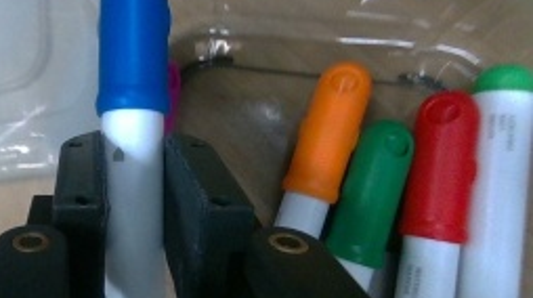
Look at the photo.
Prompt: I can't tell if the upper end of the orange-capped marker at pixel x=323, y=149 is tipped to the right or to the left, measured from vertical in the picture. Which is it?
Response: to the right

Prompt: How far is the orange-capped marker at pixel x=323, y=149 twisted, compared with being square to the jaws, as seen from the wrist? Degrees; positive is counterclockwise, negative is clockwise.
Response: -19

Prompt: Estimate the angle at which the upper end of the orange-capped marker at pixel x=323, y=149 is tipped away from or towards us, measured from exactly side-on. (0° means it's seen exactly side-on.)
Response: 10 deg away from us

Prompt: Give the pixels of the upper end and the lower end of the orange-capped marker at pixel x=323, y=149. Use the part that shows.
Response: x=351, y=63 and x=295, y=231

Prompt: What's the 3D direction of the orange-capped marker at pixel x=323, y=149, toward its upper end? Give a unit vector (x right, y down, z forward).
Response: [0.29, -0.95, 0.14]

